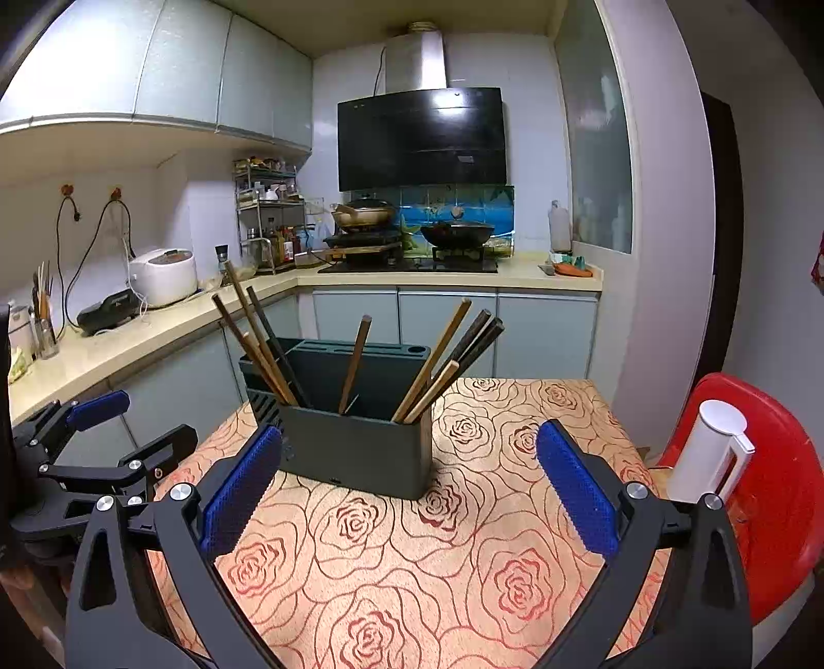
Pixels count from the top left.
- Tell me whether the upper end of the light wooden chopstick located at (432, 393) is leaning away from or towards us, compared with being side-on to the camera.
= towards
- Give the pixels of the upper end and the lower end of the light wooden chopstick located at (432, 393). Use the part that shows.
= (458, 363) and (405, 424)
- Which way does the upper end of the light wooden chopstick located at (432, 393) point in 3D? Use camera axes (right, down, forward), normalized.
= x=0.47, y=-0.70, z=-0.53
